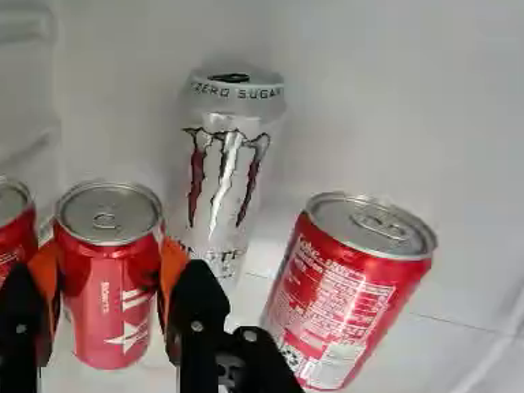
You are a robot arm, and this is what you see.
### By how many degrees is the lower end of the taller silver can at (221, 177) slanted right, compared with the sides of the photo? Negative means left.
-10

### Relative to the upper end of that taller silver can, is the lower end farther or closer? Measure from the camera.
Farther.

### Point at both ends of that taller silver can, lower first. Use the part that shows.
(201, 282) and (241, 64)

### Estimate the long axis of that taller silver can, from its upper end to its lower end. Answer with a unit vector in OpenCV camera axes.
x=-0.21, y=0.88, z=0.43

